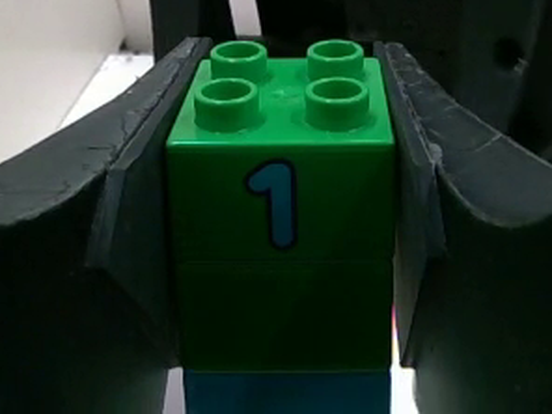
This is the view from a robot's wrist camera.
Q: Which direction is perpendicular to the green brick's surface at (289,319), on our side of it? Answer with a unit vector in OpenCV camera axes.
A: (-0.07, 0.53, -0.84)
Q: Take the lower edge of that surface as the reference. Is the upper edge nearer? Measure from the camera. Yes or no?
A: Yes
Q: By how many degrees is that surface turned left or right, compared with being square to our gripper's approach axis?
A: 1 deg left
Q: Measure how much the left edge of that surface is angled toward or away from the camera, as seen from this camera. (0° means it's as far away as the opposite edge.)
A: 4 deg away
